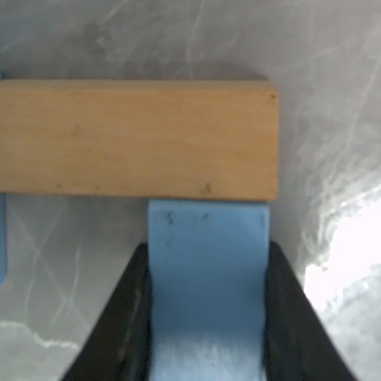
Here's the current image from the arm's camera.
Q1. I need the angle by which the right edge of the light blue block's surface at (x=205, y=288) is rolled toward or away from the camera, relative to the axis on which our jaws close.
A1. 2° toward

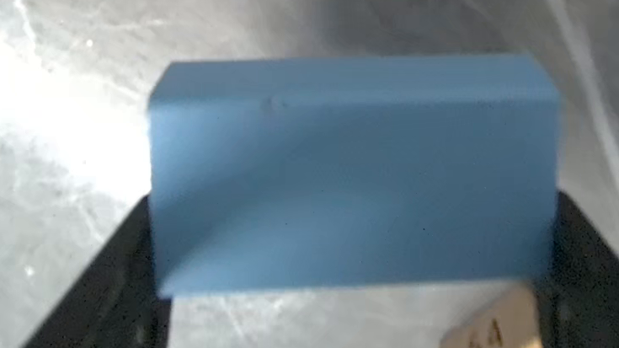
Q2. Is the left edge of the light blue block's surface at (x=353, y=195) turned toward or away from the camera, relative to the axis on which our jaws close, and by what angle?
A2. 3° toward

